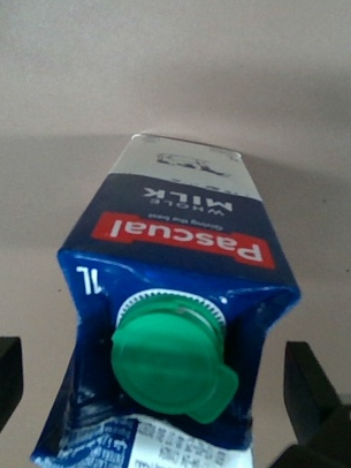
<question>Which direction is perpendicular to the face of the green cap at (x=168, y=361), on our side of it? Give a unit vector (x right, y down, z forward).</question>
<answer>(-0.12, 0.27, -0.96)</answer>
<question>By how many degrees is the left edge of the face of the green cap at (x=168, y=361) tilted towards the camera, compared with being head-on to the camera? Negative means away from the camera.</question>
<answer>-9</answer>
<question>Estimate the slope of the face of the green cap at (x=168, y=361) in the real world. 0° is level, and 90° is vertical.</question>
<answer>9°.</answer>
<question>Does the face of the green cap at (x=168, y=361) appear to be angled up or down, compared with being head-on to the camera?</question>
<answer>Down.</answer>
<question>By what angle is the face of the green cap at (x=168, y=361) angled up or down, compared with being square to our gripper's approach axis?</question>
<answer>6° down.</answer>
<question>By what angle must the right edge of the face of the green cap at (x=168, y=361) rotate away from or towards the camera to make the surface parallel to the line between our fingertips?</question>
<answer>Turn it 6° away from the camera.</answer>
